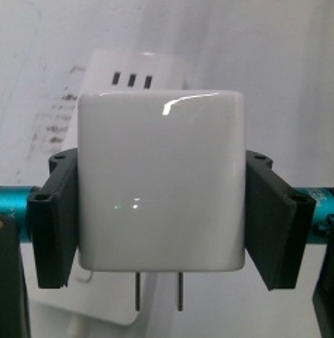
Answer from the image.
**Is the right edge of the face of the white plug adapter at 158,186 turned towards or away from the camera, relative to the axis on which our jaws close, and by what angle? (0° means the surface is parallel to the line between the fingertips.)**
1° towards the camera

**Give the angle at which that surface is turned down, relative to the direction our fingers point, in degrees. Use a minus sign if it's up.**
-17

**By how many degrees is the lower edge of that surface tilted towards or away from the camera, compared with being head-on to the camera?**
4° away from the camera

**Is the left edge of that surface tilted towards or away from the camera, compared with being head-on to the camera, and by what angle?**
4° towards the camera

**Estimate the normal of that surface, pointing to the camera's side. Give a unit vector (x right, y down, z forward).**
[0.10, 0.01, -0.99]

